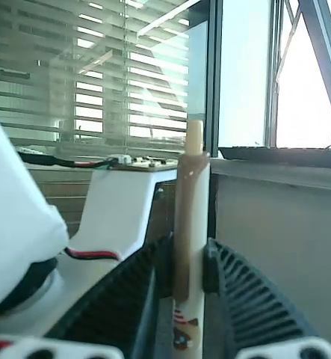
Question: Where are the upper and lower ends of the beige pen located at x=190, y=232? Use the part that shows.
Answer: x=195, y=120 and x=185, y=358

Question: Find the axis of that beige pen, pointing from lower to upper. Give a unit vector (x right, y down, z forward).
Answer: x=0.04, y=-1.00, z=-0.02

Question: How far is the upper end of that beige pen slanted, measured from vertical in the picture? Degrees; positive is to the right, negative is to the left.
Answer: 2

